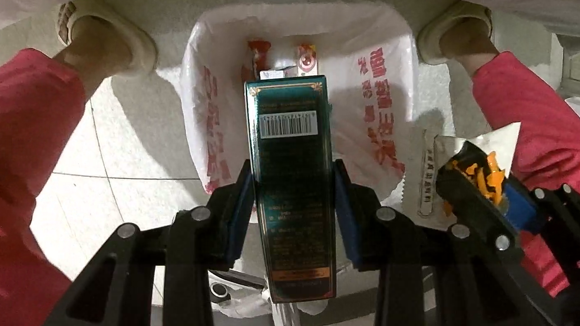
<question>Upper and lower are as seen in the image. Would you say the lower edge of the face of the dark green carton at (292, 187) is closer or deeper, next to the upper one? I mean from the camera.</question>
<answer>deeper</answer>
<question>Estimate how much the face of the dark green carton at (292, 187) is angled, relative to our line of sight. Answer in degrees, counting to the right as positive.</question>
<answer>1</answer>
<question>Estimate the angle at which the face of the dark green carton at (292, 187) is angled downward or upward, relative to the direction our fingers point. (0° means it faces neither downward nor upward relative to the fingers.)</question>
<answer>18° up</answer>
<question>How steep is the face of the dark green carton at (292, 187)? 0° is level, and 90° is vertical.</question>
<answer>18°</answer>
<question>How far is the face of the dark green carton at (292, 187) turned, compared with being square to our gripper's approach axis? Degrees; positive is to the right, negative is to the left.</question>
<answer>1</answer>
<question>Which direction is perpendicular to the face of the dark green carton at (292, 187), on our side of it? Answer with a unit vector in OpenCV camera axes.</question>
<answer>x=0.01, y=0.18, z=-0.98</answer>
